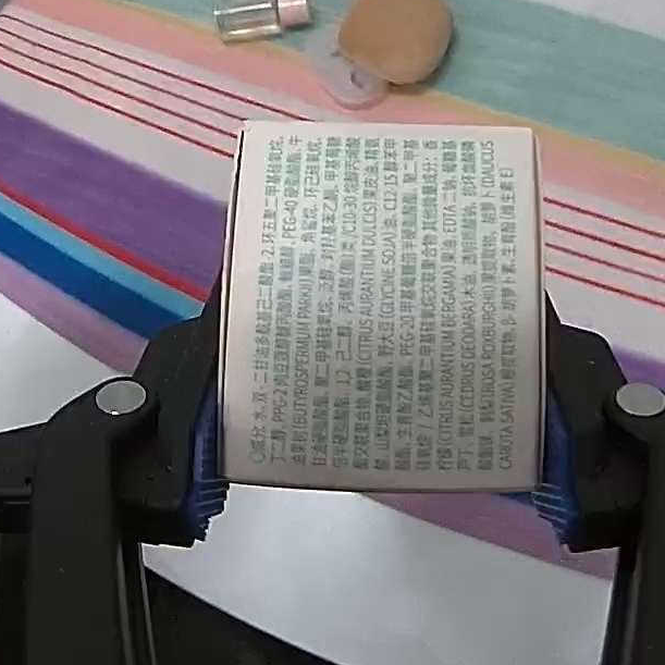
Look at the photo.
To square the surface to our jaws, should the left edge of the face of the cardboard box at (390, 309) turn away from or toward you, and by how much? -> Turn it toward me by 3 deg.
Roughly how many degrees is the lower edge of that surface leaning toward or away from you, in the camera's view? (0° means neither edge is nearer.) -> Toward by 2 deg.
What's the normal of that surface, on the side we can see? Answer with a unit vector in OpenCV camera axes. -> x=-0.10, y=-0.01, z=-0.99
